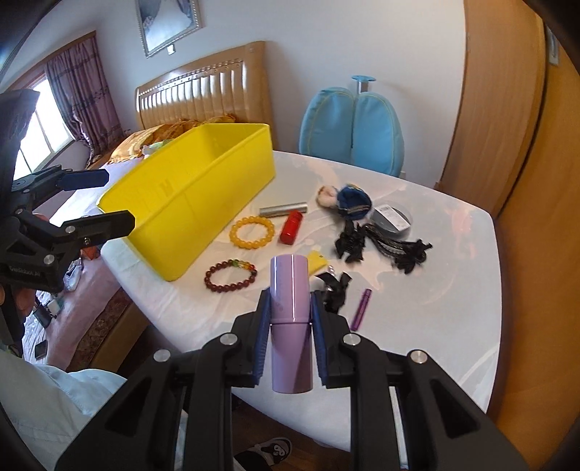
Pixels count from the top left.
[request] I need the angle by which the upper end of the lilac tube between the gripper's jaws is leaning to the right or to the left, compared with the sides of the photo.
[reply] 0 degrees
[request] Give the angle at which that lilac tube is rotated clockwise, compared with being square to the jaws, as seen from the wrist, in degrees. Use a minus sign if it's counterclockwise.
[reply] 0
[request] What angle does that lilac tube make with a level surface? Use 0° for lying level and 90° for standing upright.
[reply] 23 degrees
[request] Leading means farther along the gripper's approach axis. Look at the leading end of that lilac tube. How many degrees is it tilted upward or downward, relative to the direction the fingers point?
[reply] 58 degrees upward
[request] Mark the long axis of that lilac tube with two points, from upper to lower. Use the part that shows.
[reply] (290, 254) and (290, 393)
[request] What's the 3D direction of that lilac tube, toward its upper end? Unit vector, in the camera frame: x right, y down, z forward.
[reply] (0.00, -0.95, 0.32)
